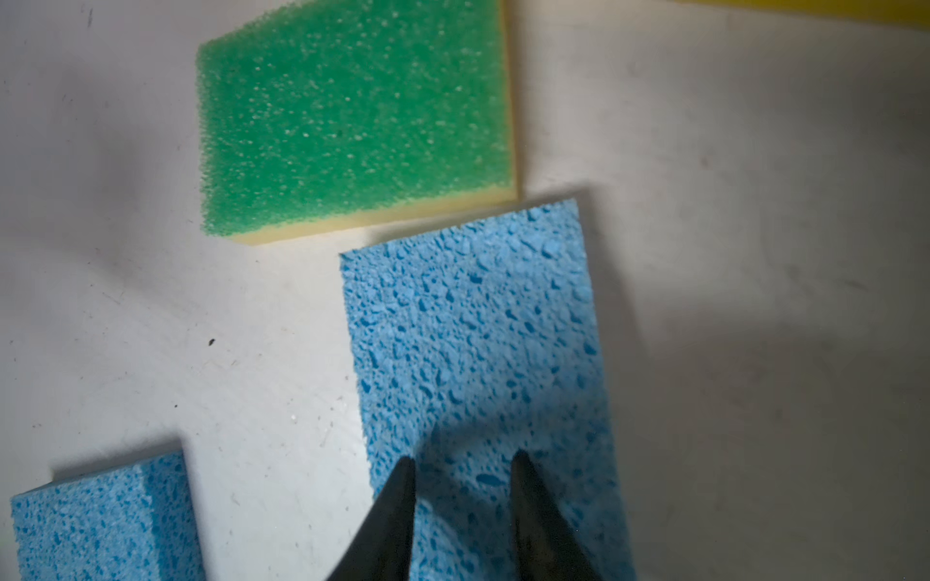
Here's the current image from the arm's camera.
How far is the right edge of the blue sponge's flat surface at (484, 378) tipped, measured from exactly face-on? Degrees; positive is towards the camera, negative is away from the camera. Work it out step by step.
Normal (right, down, forward): (-0.30, 0.02, -0.95)
Result: 15
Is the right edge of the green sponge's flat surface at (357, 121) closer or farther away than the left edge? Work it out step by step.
Normal (right, down, forward): (-0.32, 0.03, -0.95)
Result: Closer.
